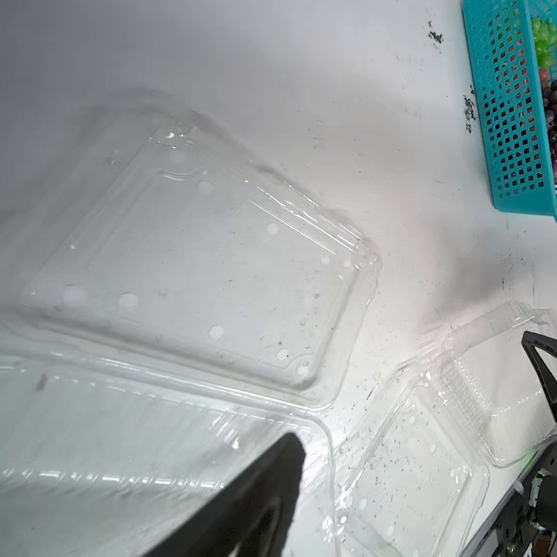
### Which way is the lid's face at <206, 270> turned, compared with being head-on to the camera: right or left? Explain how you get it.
Normal (right, down, forward): x=0.37, y=-0.06, z=-0.93
Result: right

